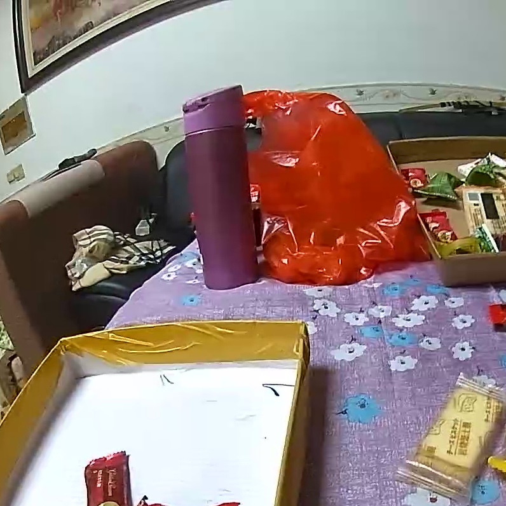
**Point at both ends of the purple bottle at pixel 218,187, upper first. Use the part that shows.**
212,88 and 230,288

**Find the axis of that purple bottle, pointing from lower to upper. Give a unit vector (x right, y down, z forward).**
[-0.12, -0.96, -0.24]

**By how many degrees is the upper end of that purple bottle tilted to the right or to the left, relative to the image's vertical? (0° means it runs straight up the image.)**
left by 5°

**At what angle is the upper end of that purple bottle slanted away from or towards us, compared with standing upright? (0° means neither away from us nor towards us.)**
away by 8°

